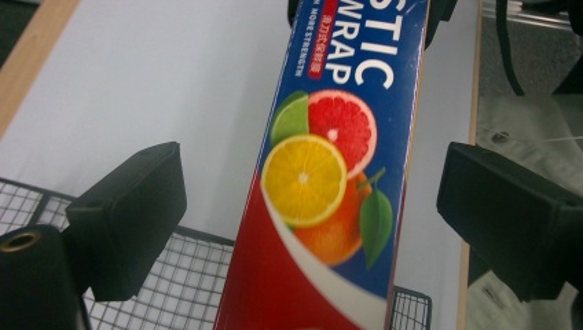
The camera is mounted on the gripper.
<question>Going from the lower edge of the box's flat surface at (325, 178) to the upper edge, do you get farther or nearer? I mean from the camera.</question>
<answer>Farther.</answer>
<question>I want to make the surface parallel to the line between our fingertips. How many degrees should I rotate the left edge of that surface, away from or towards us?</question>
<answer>Turn it towards us by 6°.</answer>
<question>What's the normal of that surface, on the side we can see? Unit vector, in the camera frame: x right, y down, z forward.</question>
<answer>x=-0.10, y=-0.29, z=-0.95</answer>
